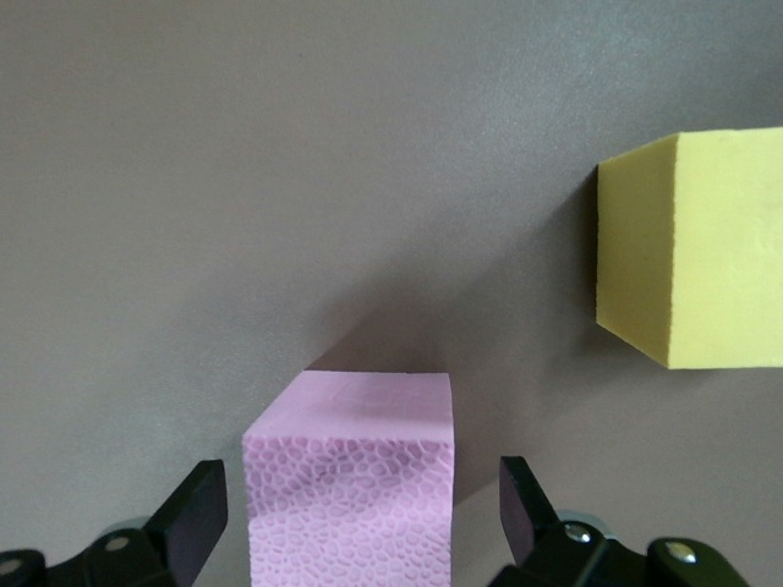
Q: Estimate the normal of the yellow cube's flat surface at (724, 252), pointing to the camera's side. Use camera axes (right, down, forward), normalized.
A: x=-0.13, y=0.14, z=-0.98
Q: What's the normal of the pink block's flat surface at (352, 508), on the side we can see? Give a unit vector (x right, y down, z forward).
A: x=-0.10, y=0.11, z=-0.99
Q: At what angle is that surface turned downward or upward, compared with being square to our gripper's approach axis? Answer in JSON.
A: {"direction": "none", "degrees": 0}
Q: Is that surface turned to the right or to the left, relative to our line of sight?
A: Left.
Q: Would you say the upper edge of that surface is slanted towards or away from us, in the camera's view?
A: Towards.
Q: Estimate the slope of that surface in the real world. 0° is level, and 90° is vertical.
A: 1°.
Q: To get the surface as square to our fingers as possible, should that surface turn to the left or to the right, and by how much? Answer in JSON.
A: {"turn": "right", "degrees": 6}
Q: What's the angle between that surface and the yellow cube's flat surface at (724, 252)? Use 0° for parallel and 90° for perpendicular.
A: 2°.
